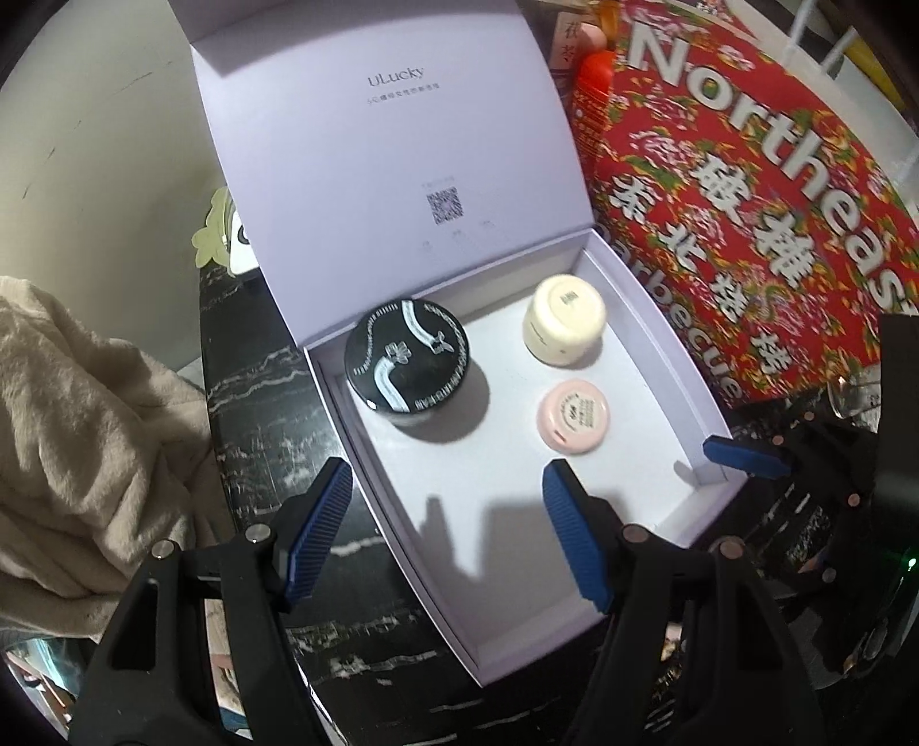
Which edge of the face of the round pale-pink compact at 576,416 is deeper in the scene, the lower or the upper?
upper
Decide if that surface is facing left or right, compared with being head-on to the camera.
right
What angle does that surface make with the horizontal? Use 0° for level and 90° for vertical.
2 degrees
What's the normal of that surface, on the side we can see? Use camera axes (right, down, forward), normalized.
x=0.07, y=-0.33, z=-0.94
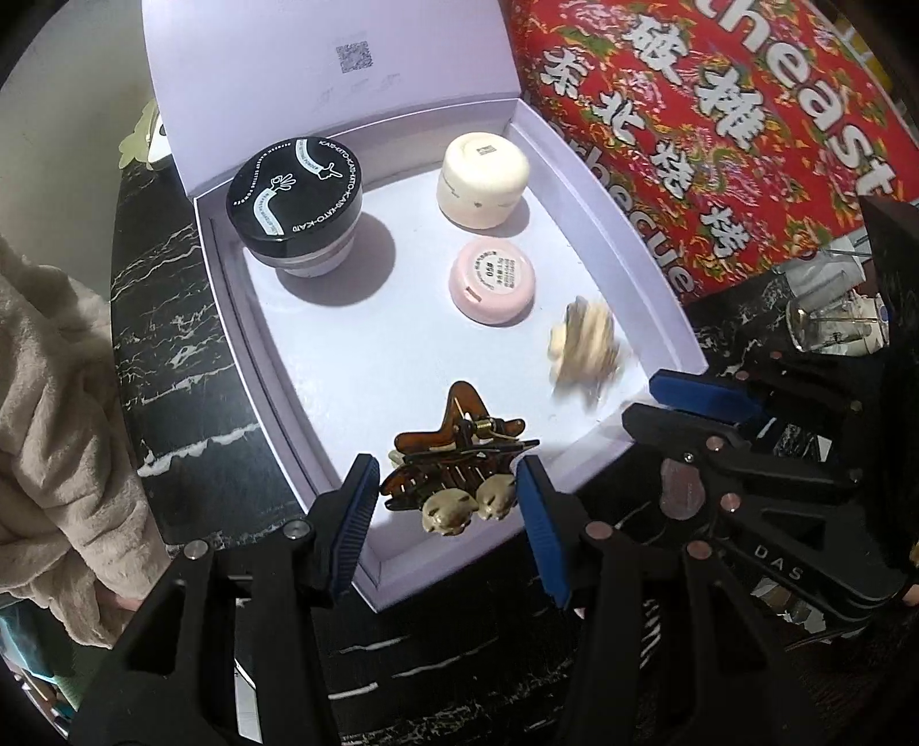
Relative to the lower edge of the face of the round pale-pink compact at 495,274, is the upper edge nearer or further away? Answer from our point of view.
further away
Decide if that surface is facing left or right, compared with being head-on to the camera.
right
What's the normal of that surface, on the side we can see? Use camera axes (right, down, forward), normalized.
x=0.22, y=-0.19, z=-0.96
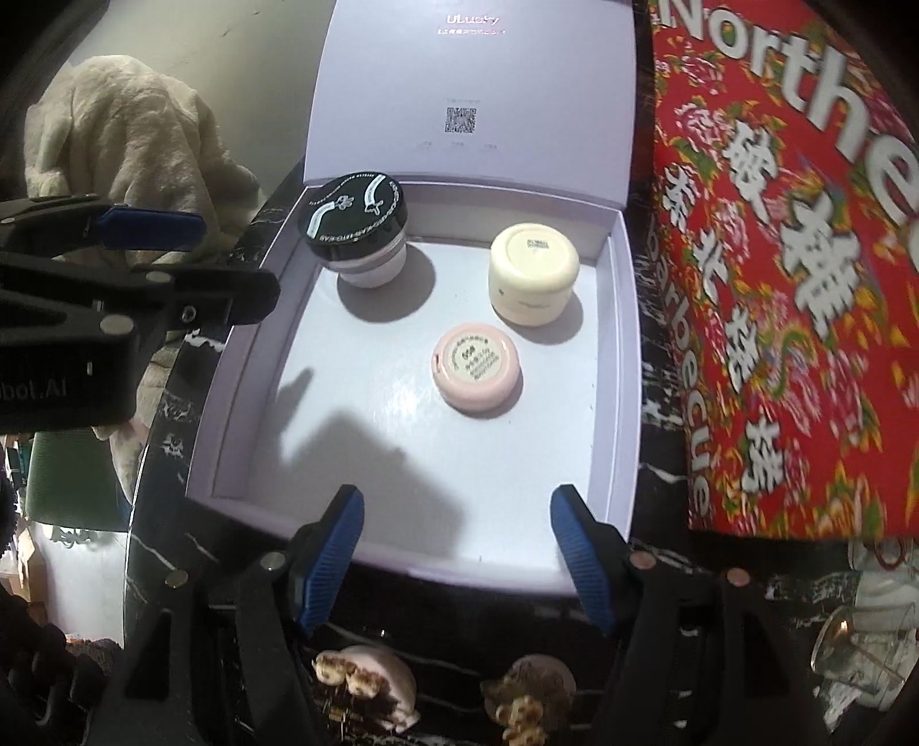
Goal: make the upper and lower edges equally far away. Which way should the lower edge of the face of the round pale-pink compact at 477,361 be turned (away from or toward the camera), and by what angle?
turn it 21 degrees away from the camera
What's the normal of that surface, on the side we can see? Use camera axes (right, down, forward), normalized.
x=-0.03, y=-0.34, z=-0.94
